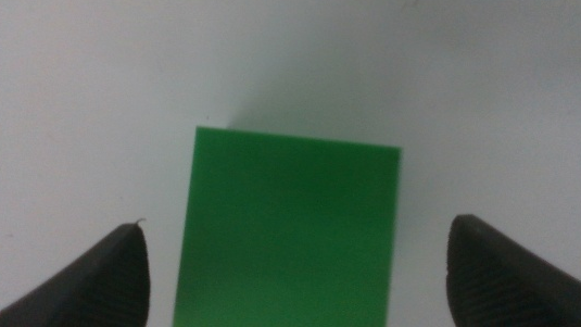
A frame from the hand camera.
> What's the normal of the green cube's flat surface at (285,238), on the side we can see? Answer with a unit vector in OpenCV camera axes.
x=0.01, y=-0.02, z=-1.00
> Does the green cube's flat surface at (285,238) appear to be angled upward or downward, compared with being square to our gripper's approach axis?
upward
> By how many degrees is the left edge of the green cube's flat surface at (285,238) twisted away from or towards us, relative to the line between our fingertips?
0°
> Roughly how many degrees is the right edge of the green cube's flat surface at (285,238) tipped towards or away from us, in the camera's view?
0°
